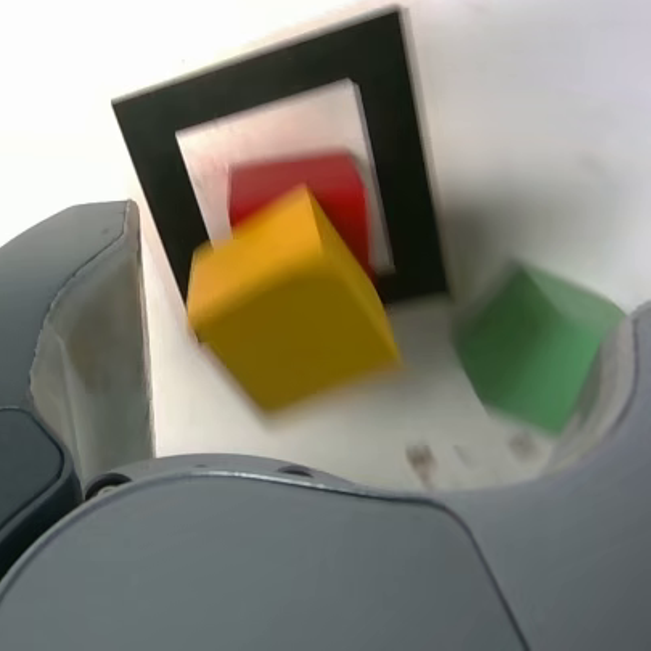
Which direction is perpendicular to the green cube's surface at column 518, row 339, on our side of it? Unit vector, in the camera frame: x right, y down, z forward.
(-0.86, -0.38, -0.34)
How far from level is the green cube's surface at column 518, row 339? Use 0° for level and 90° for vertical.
90 deg
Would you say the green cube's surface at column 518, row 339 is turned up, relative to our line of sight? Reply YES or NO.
YES
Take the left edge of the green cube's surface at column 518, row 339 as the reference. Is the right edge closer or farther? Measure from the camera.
closer
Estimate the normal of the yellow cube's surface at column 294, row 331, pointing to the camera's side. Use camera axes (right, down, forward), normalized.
(0.11, 0.52, -0.85)
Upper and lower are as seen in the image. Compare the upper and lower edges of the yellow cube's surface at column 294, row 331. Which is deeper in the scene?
the lower edge
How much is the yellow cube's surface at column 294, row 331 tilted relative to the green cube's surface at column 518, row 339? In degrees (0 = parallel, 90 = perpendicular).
90 deg
